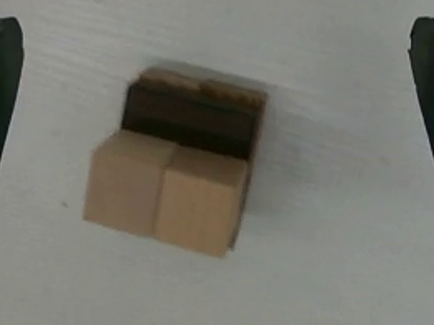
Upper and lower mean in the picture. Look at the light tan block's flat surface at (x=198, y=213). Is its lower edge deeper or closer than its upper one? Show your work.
Normal (right, down, forward): [-0.19, 0.35, -0.92]
Result: deeper

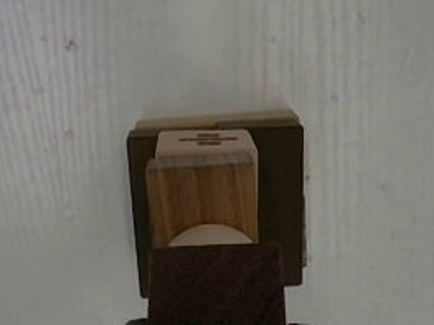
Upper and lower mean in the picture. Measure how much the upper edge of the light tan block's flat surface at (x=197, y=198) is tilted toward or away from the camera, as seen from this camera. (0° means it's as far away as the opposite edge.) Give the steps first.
Normal (right, down, forward): [0.06, 0.24, -0.97]
Result: toward the camera by 17 deg

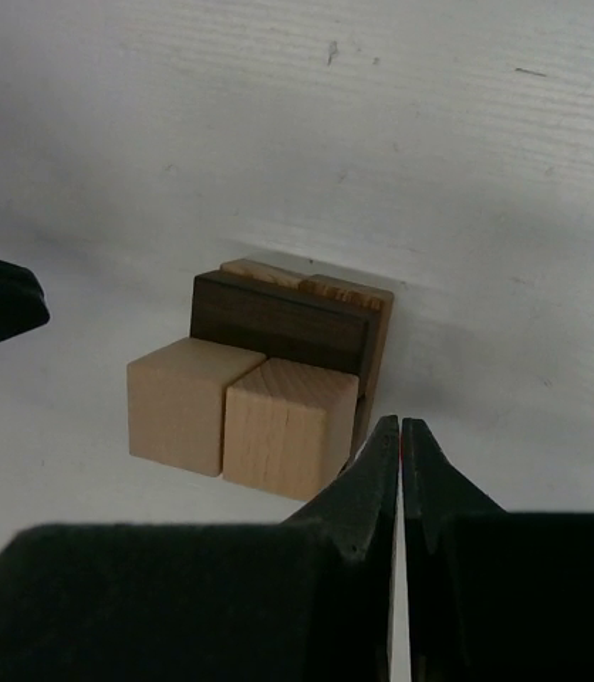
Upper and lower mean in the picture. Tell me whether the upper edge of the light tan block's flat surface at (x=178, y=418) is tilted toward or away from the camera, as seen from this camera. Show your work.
Normal (right, down, forward): [-0.43, 0.24, -0.87]
Result: toward the camera

